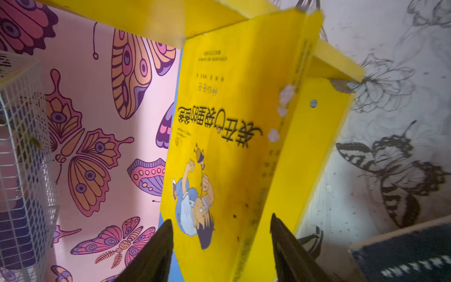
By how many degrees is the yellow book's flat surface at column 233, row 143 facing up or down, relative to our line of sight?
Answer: Up by 1 degree.
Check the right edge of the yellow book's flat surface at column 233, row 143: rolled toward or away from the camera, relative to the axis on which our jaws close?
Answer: Toward the camera.
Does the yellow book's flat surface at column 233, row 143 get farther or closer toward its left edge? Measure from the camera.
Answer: Farther.
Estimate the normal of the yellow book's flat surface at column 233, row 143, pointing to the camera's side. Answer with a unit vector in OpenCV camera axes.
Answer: x=-0.79, y=-0.02, z=-0.62
